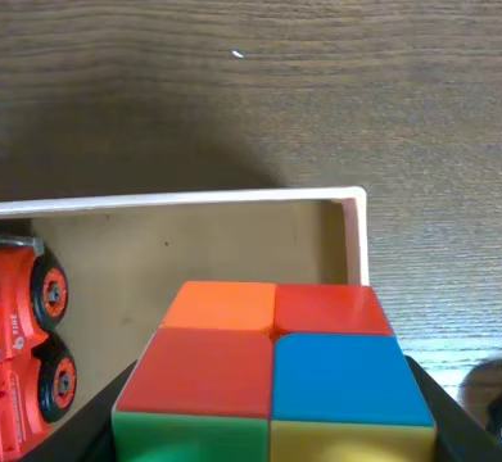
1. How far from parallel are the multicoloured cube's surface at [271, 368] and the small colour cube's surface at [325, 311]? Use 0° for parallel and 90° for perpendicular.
0 degrees.
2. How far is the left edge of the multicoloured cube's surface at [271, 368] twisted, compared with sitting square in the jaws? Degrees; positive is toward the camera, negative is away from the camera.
2
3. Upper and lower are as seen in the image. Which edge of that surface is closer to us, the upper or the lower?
Lower.
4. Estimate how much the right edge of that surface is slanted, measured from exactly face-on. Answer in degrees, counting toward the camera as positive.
-5
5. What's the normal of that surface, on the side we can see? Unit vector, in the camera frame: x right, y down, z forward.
(0.03, -0.93, -0.38)
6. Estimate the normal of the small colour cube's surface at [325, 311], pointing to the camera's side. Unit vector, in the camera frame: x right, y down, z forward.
(0.03, -0.92, -0.38)
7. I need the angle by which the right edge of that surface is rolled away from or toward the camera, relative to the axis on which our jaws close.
2 degrees away.
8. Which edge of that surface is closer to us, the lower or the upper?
Lower.
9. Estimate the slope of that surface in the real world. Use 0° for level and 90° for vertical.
70 degrees.
